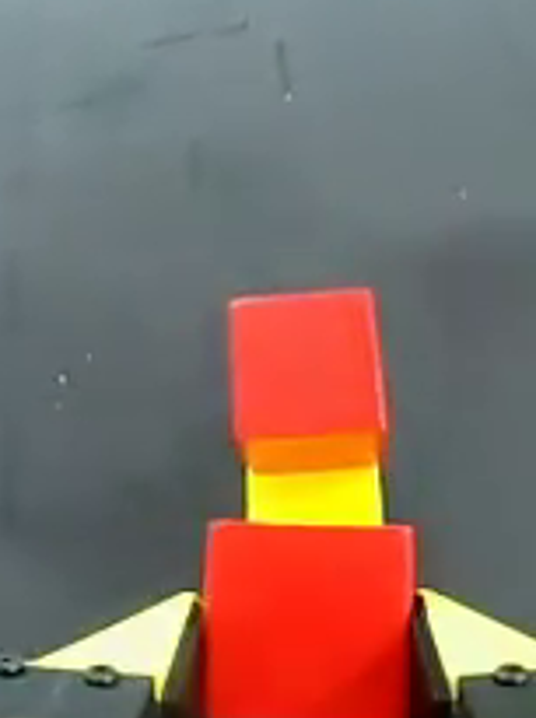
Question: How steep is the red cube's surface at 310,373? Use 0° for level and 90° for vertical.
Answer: 3 degrees.

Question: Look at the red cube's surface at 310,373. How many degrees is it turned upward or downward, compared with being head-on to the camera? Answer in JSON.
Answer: {"direction": "up", "degrees": 20}

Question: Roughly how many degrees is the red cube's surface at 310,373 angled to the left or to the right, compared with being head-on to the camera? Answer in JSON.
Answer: {"direction": "left", "degrees": 2}

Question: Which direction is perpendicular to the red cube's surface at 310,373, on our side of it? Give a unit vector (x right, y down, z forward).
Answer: [-0.09, -0.35, -0.93]

